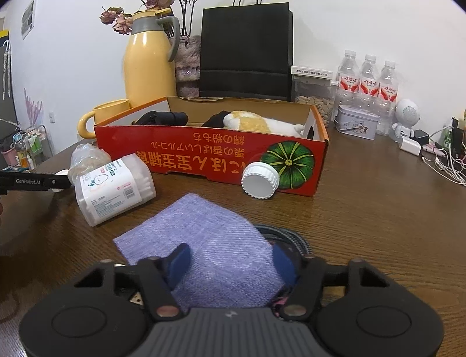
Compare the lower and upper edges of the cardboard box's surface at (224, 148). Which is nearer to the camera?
upper
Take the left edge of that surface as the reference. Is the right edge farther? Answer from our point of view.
no
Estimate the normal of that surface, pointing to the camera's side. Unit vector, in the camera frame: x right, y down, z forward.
(-0.27, 0.52, -0.81)
